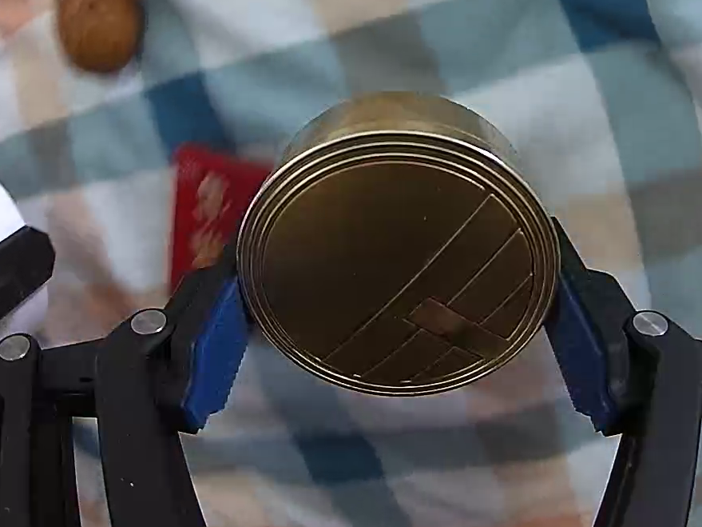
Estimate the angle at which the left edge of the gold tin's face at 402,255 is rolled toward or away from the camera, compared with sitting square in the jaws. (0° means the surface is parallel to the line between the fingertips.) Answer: away from the camera by 2°
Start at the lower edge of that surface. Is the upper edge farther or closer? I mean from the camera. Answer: closer
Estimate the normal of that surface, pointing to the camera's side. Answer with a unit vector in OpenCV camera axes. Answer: x=-0.12, y=0.46, z=-0.88
